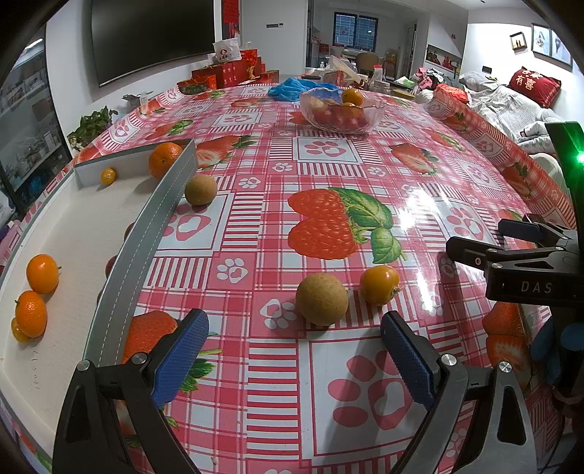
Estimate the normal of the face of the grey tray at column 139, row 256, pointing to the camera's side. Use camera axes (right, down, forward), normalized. x=0.99, y=0.07, z=0.09
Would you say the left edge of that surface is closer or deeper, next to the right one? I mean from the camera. Closer
